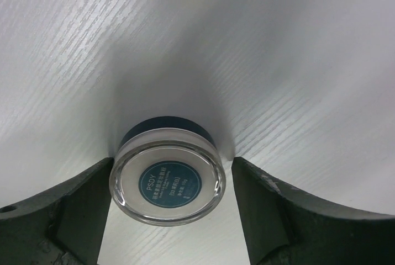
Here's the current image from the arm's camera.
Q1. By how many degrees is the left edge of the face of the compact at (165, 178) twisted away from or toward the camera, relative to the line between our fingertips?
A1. toward the camera by 3 degrees

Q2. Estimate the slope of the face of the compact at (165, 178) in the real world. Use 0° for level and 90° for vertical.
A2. 1 degree

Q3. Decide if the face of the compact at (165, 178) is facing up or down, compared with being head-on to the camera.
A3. down

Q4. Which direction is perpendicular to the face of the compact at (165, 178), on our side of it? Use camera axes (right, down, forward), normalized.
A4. x=0.13, y=0.48, z=-0.87

